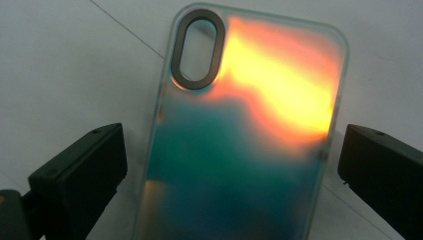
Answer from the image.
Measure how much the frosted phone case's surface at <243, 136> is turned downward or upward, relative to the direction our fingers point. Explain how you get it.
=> Normal (right, down, forward): x=-0.03, y=0.08, z=-1.00
Fingers: x=-0.01, y=-0.31, z=0.95
Result: 14 degrees upward
